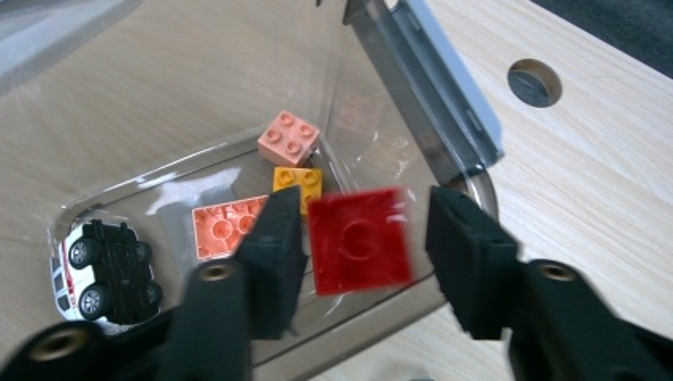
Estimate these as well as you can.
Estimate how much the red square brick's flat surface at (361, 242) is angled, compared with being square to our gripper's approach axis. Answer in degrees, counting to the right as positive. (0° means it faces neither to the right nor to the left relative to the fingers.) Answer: -2
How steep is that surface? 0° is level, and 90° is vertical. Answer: 10°
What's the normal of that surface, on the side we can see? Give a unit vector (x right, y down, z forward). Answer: (-0.03, -0.17, -0.98)
